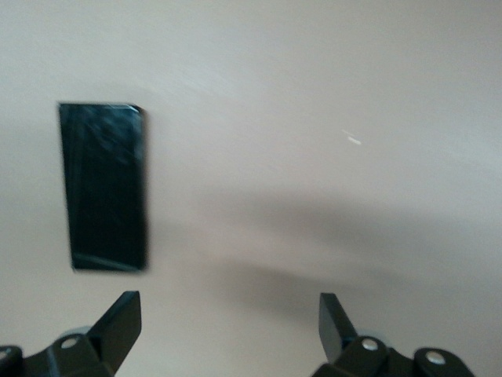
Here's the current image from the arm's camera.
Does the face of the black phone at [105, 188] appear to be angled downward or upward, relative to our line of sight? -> Downward.
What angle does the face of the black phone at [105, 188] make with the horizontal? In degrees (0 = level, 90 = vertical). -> 2°.
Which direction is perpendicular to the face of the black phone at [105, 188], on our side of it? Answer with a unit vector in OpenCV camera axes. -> (-0.05, 0.15, -0.99)
